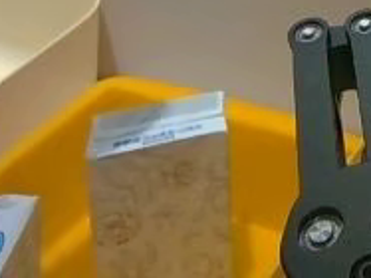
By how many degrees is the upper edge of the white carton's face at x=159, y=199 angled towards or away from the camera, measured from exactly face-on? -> 38 degrees towards
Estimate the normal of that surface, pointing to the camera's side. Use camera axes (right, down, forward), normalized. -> x=0.08, y=0.57, z=-0.82
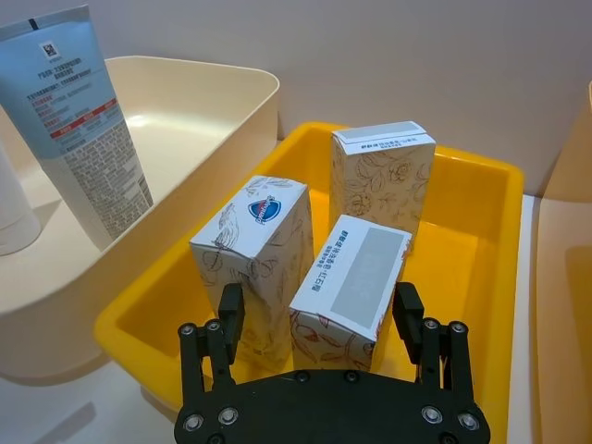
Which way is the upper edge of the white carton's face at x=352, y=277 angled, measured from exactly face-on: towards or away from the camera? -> away
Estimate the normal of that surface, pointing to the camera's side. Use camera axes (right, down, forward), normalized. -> x=-0.05, y=-0.75, z=-0.66
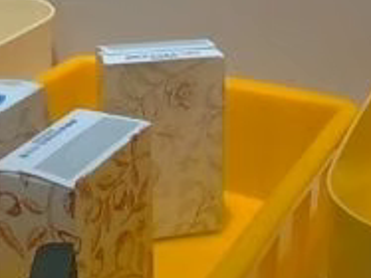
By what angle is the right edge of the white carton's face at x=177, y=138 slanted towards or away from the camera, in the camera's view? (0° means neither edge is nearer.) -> 15 degrees away
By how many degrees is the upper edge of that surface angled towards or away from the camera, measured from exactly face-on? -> 22 degrees towards
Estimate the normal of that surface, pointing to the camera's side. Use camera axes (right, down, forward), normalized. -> x=0.25, y=0.37, z=-0.90
